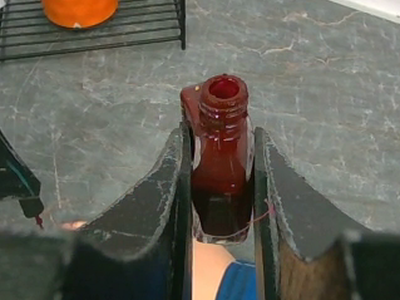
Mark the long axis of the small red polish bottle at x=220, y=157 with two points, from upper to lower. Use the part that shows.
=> x=215, y=75 and x=226, y=243
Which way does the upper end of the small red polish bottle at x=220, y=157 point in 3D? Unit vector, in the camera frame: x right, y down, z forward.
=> [-0.07, -0.93, -0.36]
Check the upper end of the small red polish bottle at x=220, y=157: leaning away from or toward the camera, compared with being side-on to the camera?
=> Toward.
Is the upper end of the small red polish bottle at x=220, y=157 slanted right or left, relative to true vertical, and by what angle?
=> Left by 12 deg.
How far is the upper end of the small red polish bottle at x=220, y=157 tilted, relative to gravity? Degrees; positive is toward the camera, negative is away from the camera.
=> -37
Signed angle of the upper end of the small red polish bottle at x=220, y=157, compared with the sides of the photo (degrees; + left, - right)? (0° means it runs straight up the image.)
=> 4
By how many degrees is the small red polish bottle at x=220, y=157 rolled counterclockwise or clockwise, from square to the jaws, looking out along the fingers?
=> Counterclockwise by 3 deg.
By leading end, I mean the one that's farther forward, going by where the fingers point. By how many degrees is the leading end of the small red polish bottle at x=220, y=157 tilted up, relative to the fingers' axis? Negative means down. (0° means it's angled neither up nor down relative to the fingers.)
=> 53
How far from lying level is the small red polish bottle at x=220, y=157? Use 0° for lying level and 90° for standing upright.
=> 52 deg.
